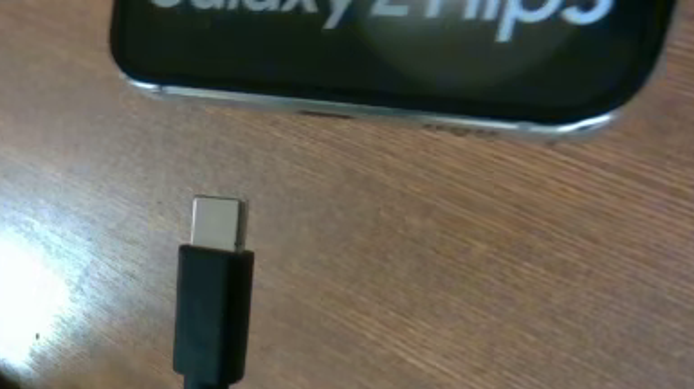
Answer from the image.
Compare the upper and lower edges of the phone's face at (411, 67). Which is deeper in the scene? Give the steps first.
Normal (right, down, forward): (-0.16, -0.14, -0.98)
Result: The upper edge.
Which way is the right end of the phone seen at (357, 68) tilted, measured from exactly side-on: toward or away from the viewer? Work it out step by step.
Ends: right (649, 88); left (110, 52)
Axis, left to right (right, down, forward): (0.97, 0.17, -0.18)
Result: Toward the viewer.
